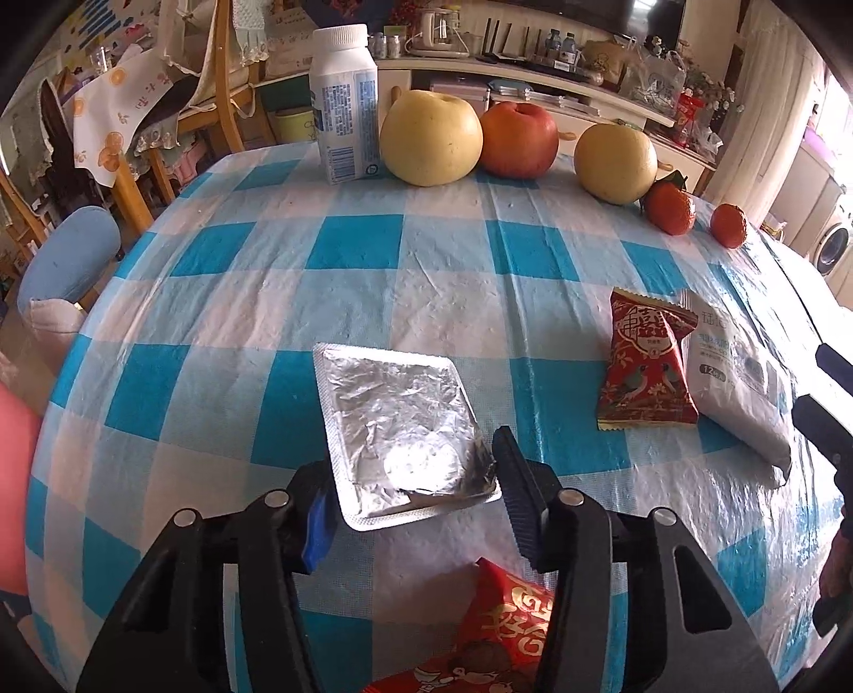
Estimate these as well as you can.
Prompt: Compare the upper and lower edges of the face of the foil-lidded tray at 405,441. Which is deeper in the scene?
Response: The upper edge.

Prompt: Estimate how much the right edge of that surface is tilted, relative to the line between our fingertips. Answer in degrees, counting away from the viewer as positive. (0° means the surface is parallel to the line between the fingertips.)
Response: 26

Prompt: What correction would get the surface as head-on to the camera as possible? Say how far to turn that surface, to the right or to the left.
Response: Turn it 25 deg to the left.

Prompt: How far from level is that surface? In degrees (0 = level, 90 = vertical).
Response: 25 deg.

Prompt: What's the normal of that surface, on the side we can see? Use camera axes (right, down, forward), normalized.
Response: [0.45, -0.54, -0.71]

